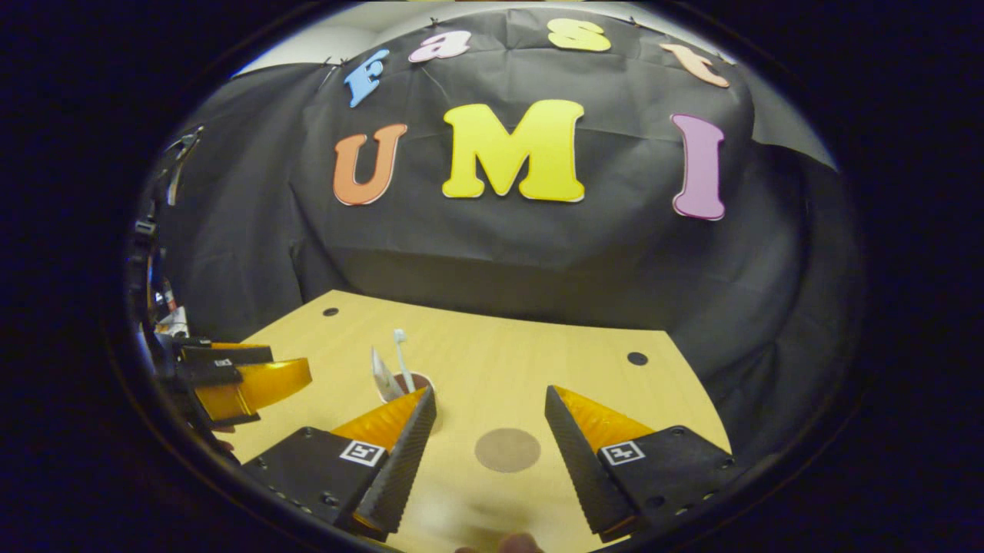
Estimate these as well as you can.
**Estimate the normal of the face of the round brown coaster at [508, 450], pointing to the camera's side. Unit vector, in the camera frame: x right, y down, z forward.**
x=0.04, y=-0.95, z=-0.32

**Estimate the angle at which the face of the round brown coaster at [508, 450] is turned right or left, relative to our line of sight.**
Right by 5°

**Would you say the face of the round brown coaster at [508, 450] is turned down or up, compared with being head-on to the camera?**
Up

